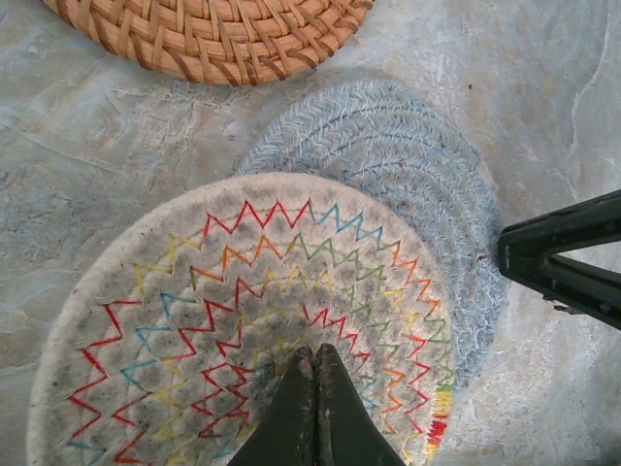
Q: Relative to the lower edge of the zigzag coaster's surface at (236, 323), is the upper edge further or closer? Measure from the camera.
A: Closer
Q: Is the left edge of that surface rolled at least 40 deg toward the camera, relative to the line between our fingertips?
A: No
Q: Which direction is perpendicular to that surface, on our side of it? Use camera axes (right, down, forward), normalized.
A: [0.30, 0.11, -0.95]
